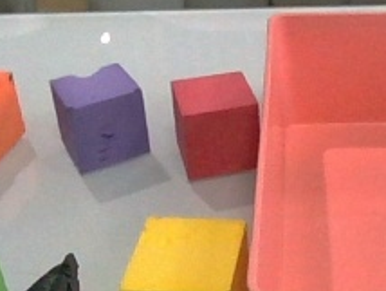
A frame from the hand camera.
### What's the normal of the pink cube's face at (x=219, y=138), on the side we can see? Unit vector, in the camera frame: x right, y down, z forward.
(0.14, 0.54, -0.83)

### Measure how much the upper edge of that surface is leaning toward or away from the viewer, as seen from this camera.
33 degrees toward the viewer

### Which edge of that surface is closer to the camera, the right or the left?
the left edge

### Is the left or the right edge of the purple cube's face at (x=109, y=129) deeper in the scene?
the right edge

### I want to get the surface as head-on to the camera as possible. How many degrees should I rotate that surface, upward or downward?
turn it 29 degrees upward

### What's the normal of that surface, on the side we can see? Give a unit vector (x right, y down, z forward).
(0.38, 0.49, -0.79)

